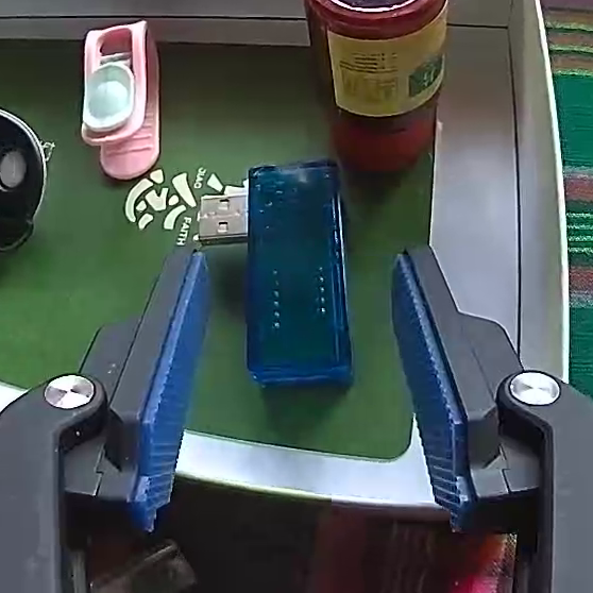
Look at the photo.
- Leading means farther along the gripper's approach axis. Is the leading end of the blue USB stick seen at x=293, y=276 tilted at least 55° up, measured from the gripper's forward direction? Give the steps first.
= Ends: upper x=285, y=162; lower x=301, y=390
Axis, lower to upper (right, down, forward): x=-0.06, y=-0.92, z=0.40
Fingers: x=-0.01, y=-0.53, z=0.85
Result: Nope.
